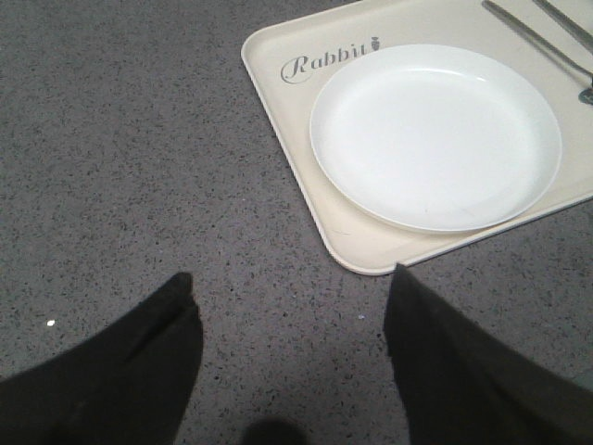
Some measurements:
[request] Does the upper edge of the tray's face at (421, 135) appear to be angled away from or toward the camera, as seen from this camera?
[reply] away
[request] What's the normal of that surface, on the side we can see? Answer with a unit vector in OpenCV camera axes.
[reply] [-0.07, -0.50, -0.86]
